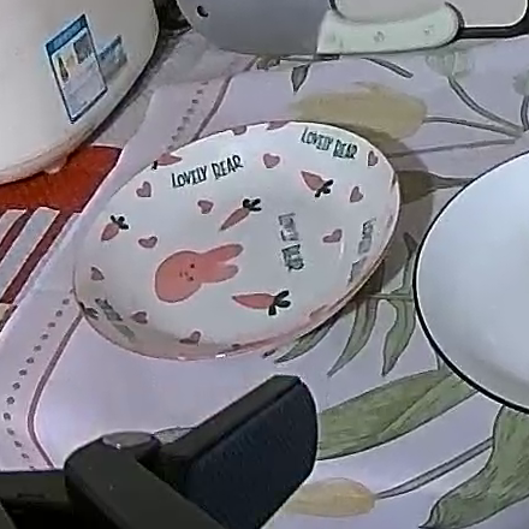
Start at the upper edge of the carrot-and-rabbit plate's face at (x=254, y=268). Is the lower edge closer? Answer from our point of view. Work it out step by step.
Normal (right, down, forward): x=-0.28, y=-0.71, z=-0.65
Result: yes
